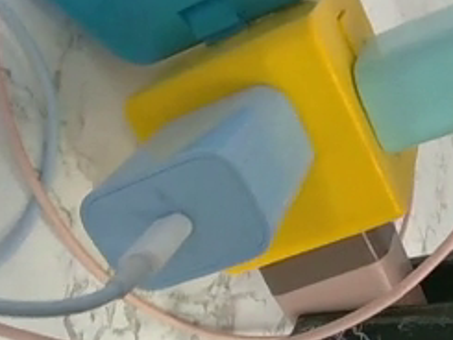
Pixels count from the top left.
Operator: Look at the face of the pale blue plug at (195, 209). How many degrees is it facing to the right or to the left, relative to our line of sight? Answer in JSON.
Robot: {"direction": "left", "degrees": 18}
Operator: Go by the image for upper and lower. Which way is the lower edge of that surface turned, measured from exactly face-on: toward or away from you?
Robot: Away.
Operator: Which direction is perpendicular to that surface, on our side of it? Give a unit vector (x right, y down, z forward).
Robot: (-0.25, 0.34, -0.91)
